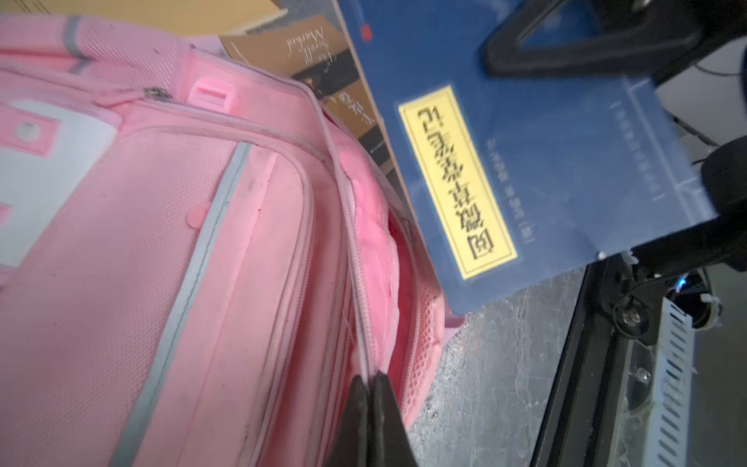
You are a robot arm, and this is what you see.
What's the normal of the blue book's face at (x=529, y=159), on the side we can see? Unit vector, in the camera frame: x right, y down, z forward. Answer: (-0.10, -0.05, -0.99)
